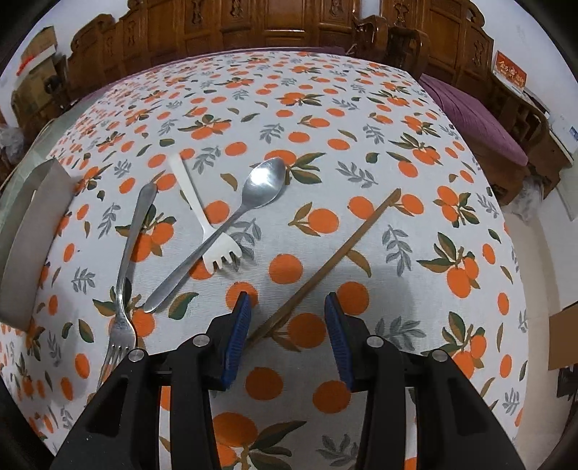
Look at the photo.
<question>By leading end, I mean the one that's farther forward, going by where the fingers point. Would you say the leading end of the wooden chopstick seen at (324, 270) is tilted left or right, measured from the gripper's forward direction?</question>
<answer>Right.</answer>
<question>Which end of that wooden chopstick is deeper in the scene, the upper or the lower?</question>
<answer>Upper.</answer>
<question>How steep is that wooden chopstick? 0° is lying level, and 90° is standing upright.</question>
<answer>0°.</answer>
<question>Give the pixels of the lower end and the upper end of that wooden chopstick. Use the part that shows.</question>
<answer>(245, 349) and (398, 187)</answer>
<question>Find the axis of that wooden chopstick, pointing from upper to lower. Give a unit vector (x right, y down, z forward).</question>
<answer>x=-0.70, y=0.62, z=-0.36</answer>
